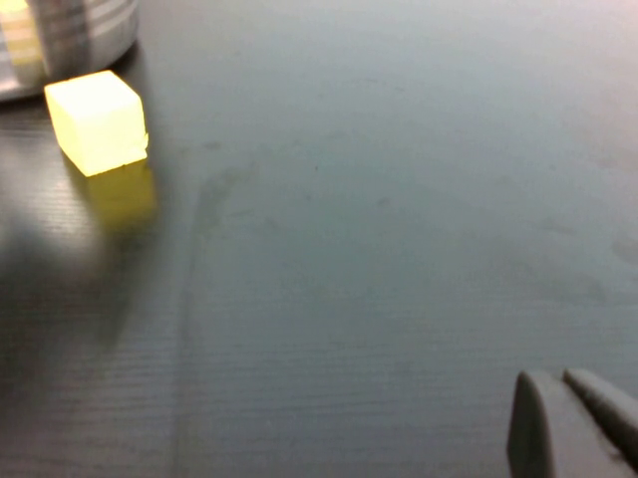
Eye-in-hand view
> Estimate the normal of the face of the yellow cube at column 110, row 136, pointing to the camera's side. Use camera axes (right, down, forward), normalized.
(0.55, 0.58, -0.60)
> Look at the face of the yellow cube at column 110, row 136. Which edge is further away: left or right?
the right edge
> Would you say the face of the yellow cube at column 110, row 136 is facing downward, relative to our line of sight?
yes
